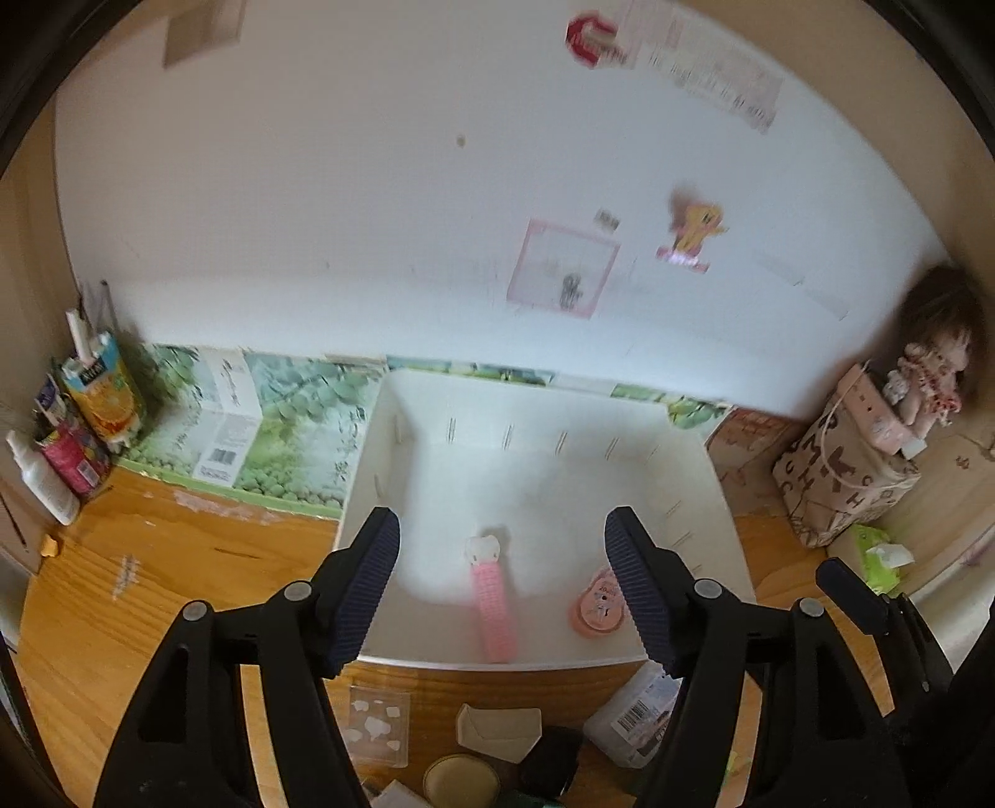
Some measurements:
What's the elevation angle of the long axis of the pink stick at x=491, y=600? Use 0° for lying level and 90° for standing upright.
17°
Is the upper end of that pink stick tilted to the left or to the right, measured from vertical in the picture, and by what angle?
to the left by 10°
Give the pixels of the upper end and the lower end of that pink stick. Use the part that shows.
x=480, y=536 and x=503, y=663
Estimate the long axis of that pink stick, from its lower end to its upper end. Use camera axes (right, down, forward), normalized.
x=-0.17, y=-0.89, z=0.43
